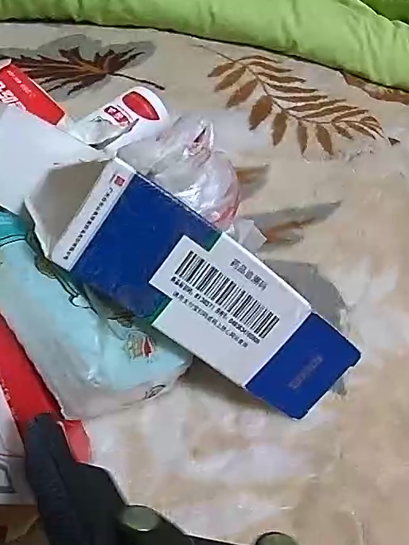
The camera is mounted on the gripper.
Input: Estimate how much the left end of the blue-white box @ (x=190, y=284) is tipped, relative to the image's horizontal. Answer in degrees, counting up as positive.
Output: 35
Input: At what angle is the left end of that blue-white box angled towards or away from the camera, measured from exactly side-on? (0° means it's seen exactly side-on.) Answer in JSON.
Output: {"direction": "towards", "degrees": 25}
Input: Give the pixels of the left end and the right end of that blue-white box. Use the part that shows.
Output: (x=34, y=185) and (x=335, y=395)
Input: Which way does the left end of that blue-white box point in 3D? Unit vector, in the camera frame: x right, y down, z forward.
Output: [-0.77, -0.51, -0.38]
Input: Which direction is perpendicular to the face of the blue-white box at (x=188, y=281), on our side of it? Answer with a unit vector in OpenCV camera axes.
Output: [0.21, 0.35, -0.91]
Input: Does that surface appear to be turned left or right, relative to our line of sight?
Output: right
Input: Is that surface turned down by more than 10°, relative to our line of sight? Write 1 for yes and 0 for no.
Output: 1
